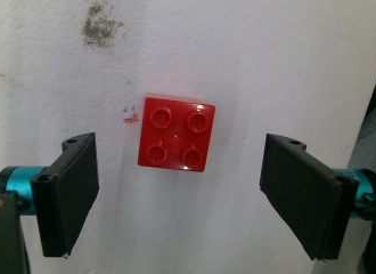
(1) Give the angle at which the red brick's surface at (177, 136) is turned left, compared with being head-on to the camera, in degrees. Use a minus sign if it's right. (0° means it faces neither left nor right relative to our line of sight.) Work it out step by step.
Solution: Normal (right, down, forward): x=0.14, y=0.20, z=-0.97
Result: -6
